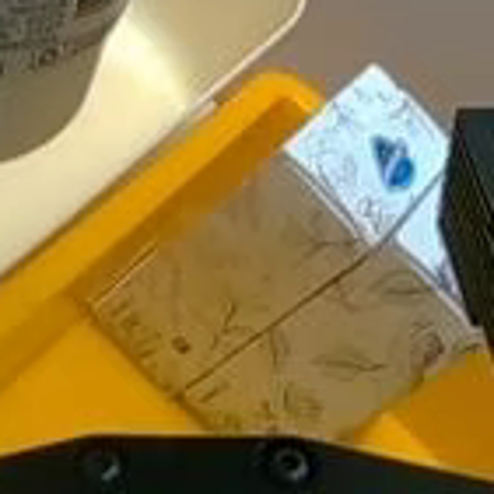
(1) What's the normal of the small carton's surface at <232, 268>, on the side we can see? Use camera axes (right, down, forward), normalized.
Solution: [-0.44, 0.52, -0.74]
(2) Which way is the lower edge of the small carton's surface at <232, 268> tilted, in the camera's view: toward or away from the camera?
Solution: away from the camera
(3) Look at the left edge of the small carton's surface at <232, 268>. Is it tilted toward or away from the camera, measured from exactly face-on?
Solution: away from the camera
